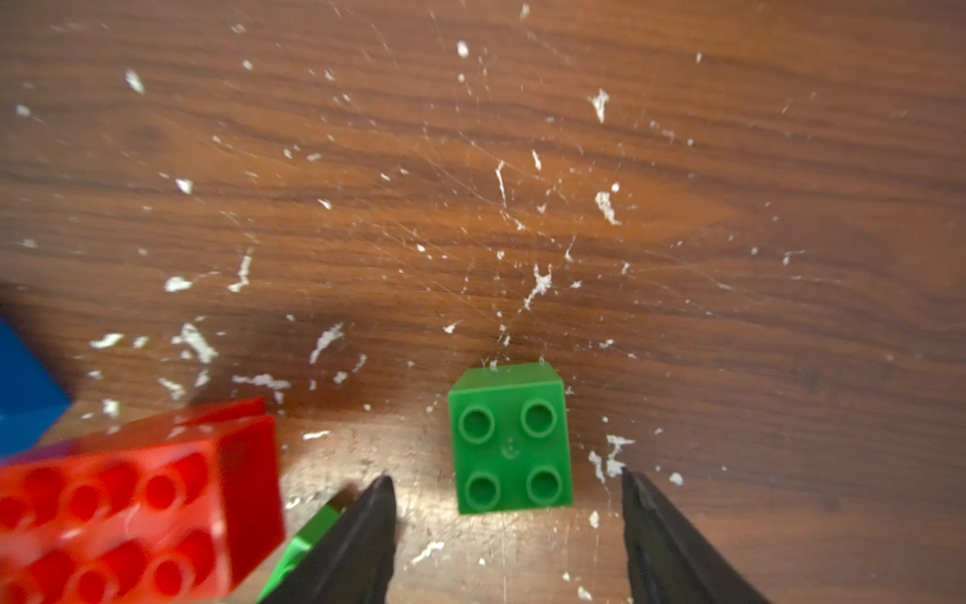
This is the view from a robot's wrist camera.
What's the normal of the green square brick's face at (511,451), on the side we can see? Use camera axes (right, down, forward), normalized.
(-0.09, -0.06, -0.99)
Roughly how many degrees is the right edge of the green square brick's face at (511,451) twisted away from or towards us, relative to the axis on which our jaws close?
Towards by 3°.
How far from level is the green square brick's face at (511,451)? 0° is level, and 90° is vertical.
2°.
